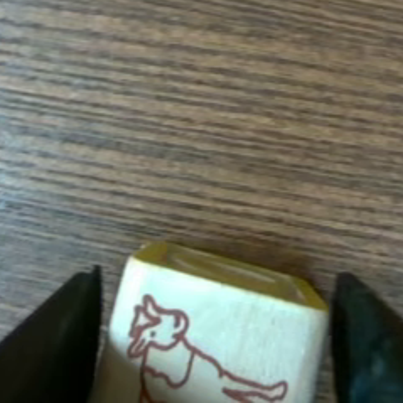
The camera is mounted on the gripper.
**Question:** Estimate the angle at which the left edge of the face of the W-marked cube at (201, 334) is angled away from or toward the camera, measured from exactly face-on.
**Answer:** Away from the camera by 4°.

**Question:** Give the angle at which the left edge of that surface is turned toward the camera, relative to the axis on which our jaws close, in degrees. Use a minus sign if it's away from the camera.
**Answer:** -2

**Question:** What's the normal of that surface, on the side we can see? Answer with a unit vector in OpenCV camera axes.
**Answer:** x=-0.07, y=-0.03, z=-1.00

